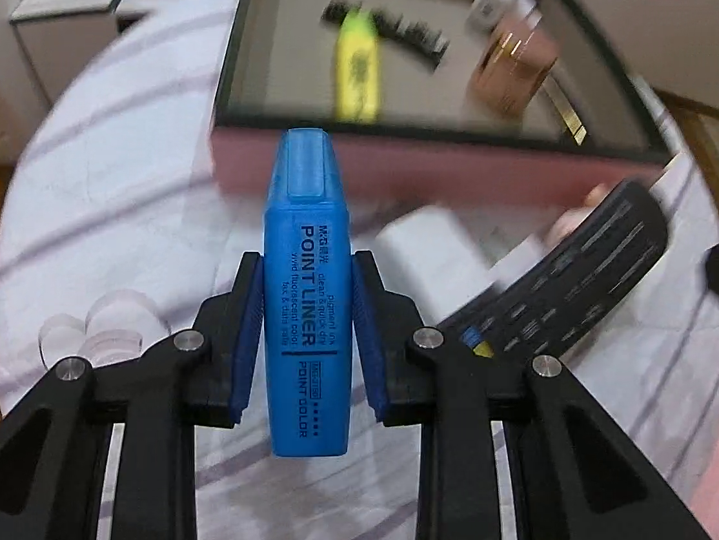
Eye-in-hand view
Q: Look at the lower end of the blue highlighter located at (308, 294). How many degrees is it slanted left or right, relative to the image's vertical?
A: 1° right
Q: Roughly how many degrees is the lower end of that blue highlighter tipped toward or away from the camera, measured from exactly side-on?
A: 4° toward the camera
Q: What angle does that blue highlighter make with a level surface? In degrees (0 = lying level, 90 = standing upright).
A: 13°
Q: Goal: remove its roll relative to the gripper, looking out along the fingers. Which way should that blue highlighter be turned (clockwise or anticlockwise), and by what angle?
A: turn it 1° clockwise
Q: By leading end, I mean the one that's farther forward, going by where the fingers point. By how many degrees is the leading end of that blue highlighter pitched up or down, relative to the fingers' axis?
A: 52° up
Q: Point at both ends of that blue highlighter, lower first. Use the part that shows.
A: (310, 458) and (306, 128)
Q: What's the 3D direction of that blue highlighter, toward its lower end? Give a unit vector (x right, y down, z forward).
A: x=0.04, y=0.99, z=-0.12
